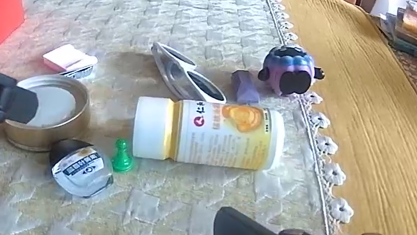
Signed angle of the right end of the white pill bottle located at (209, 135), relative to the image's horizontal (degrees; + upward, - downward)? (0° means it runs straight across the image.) -6
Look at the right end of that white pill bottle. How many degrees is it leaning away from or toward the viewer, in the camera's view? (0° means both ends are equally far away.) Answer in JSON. {"direction": "away", "degrees": 4}
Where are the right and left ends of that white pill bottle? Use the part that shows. (283, 143) and (133, 126)
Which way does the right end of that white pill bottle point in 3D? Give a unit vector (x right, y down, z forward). [0.99, 0.11, 0.07]
